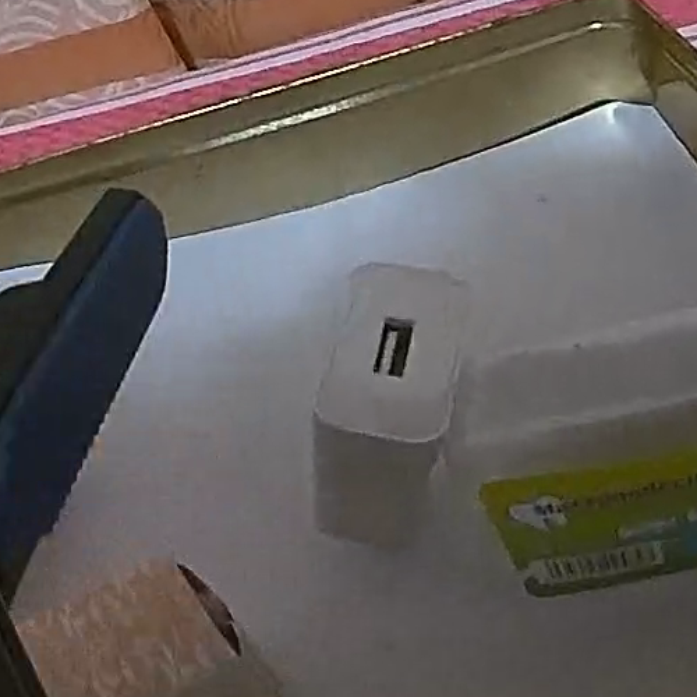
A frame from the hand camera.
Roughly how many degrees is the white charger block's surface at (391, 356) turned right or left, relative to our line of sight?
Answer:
Right by 5 degrees
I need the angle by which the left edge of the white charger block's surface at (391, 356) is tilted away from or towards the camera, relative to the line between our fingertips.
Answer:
Towards by 6 degrees
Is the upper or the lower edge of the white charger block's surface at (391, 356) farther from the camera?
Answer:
Upper
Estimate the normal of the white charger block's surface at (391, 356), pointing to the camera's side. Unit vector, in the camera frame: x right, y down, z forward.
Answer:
(0.04, -0.62, -0.78)
